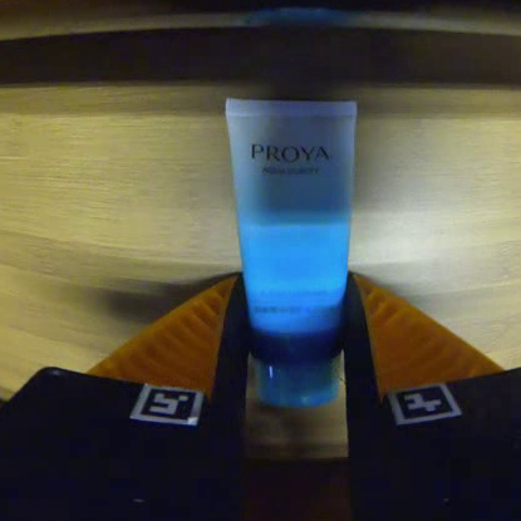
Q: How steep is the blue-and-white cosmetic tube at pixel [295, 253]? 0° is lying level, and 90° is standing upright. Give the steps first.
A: Ends: lower [302, 406]; upper [289, 97]
Axis, upper to lower (right, down, forward): x=0.06, y=0.90, z=0.44
Up: x=-0.12, y=0.26, z=-0.96
Result: 11°
